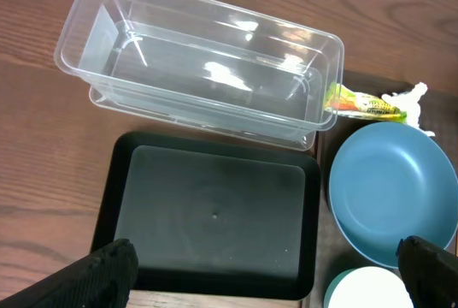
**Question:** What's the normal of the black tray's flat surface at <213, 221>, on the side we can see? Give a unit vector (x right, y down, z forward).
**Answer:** [0.04, -0.22, -0.98]

